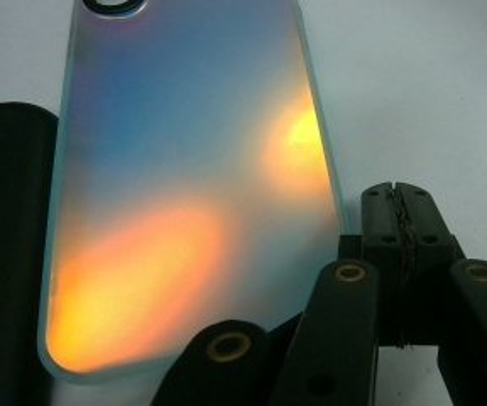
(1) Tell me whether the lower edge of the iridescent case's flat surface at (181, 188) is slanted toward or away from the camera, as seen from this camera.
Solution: Toward.
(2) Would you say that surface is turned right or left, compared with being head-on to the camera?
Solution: Left.
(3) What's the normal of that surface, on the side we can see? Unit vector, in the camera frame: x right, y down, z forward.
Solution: [-0.15, -0.40, -0.91]
